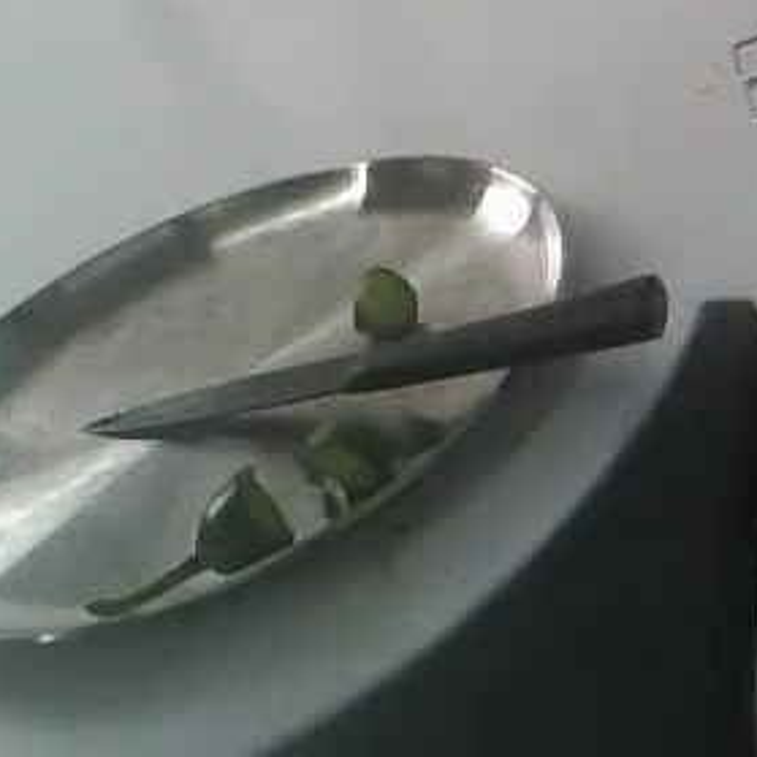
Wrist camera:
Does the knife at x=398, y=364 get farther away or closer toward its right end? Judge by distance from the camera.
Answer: Closer
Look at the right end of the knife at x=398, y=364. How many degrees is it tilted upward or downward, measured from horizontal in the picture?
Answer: Up by 12 degrees
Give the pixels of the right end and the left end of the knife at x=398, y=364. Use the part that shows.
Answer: x=669, y=307 and x=88, y=431
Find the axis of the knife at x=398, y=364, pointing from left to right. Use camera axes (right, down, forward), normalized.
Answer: x=0.81, y=-0.14, z=-0.56
